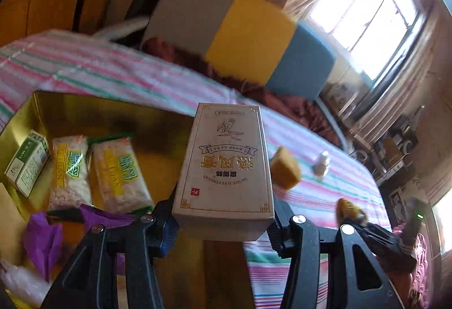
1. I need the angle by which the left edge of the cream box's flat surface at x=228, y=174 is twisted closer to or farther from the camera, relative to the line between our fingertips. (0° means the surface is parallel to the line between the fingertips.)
2° closer
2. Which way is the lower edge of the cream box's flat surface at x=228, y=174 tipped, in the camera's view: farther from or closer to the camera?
Closer
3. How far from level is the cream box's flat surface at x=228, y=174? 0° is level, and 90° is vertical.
24°
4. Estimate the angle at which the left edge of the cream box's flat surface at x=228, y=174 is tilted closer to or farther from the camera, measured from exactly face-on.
5° closer
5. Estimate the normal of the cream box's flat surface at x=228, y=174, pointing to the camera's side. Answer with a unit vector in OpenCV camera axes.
(0.06, -0.63, -0.78)
